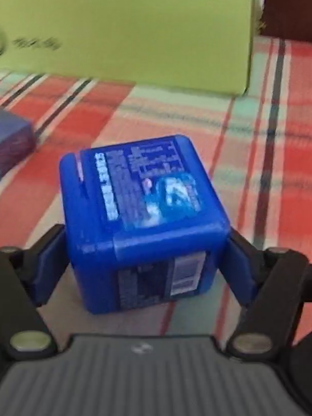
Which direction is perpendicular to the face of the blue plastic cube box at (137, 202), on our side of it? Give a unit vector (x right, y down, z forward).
(-0.01, -0.61, -0.79)
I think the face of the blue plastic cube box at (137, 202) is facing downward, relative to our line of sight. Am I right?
no
